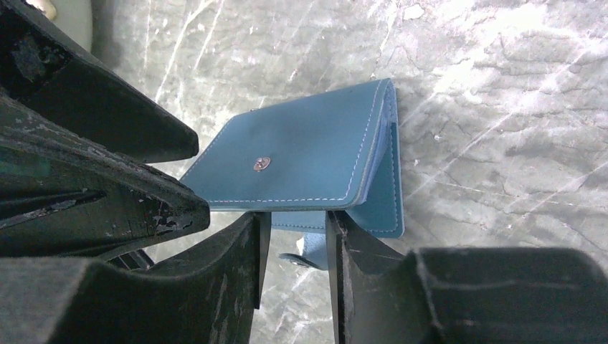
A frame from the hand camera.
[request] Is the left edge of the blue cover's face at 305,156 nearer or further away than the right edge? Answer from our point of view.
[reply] Further away
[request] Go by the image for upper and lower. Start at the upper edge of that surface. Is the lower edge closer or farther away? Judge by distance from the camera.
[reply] Closer
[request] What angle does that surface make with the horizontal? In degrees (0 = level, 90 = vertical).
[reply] 48 deg
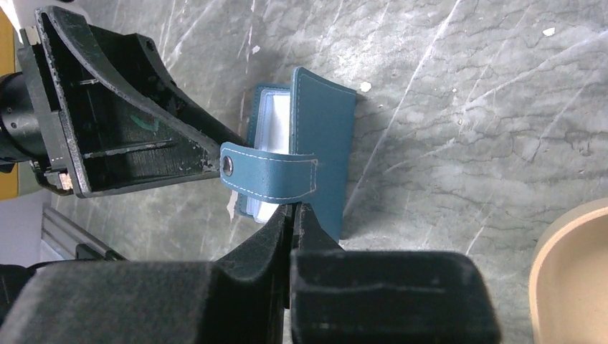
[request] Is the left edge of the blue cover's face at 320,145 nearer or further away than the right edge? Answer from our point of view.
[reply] Nearer
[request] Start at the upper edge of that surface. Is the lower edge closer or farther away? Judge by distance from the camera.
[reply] Farther away
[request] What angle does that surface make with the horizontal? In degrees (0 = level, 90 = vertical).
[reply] 86 deg
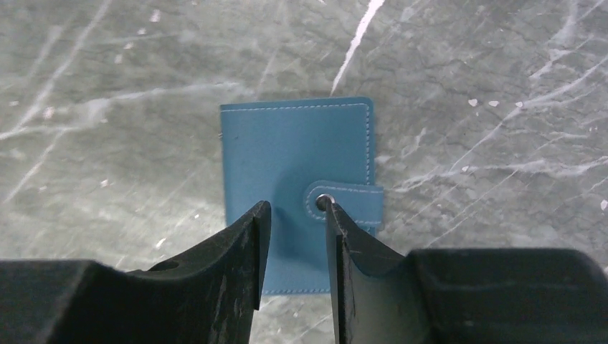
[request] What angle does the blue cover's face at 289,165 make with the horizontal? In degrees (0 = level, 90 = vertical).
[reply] 2 deg
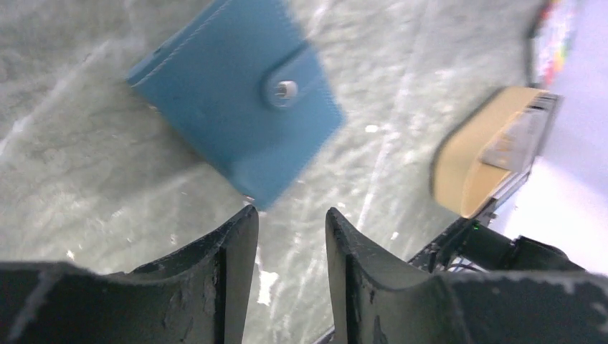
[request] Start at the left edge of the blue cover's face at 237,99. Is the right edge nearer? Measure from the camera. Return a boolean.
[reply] False
